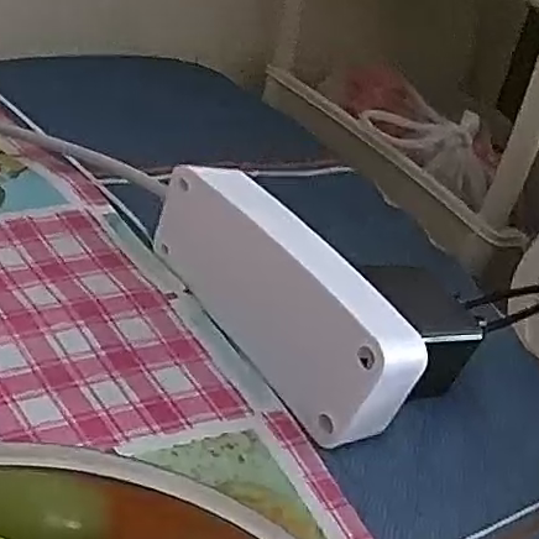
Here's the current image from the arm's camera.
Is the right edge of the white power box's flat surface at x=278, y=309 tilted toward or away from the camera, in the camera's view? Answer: Toward the camera
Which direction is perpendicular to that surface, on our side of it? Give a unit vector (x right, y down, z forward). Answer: (-0.68, 0.05, -0.73)
